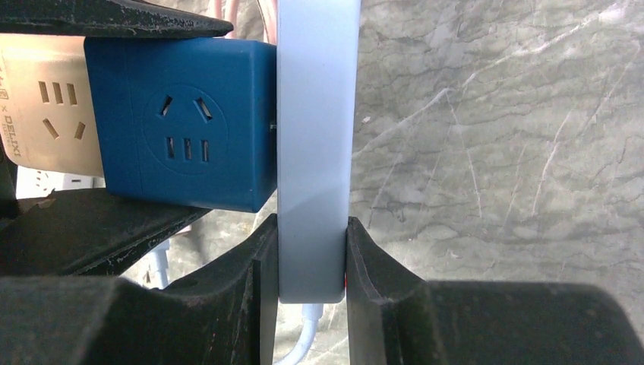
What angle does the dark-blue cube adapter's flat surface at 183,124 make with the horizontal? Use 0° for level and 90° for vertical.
25 degrees.

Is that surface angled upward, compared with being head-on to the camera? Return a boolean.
False

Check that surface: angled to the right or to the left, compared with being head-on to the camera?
To the left.

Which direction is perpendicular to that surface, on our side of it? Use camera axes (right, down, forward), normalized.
x=-0.13, y=0.32, z=-0.94

